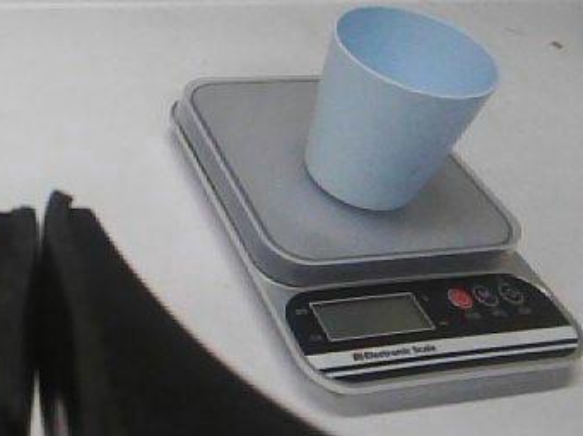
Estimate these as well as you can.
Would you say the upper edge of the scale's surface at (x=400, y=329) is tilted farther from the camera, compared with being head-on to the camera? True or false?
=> true
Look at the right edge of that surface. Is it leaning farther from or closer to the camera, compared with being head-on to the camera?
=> farther
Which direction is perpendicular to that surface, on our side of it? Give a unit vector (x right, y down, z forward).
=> (0.33, -0.63, -0.70)
